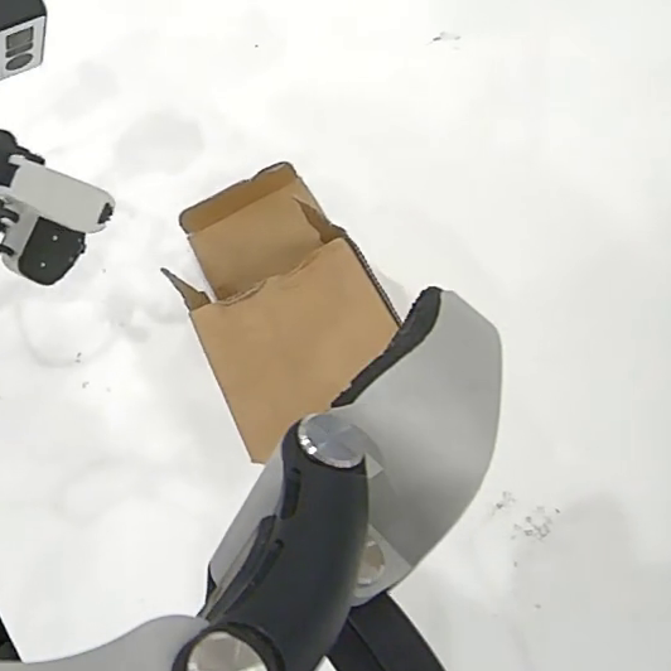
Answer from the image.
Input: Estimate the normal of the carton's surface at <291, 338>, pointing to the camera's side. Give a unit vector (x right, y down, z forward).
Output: [-0.19, -0.19, -0.96]
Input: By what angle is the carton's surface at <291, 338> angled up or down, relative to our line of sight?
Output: 11 degrees up
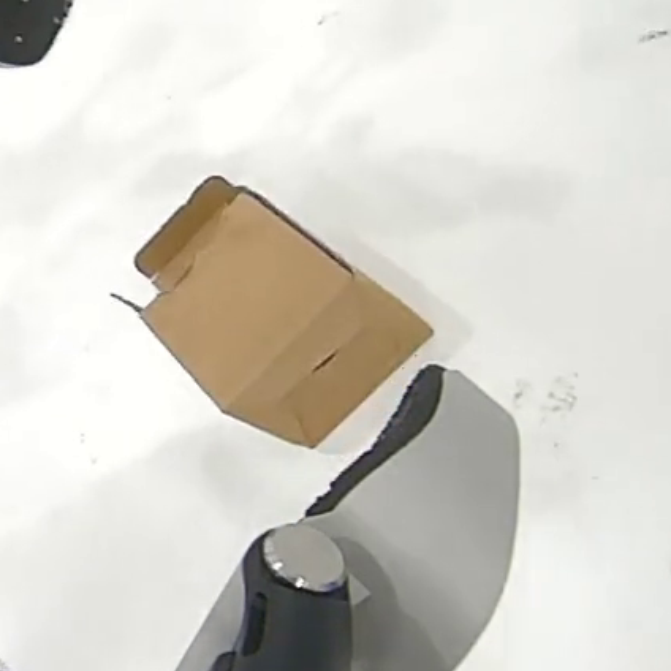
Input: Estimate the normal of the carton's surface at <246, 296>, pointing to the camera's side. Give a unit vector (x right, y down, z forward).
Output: [-0.46, -0.29, -0.84]
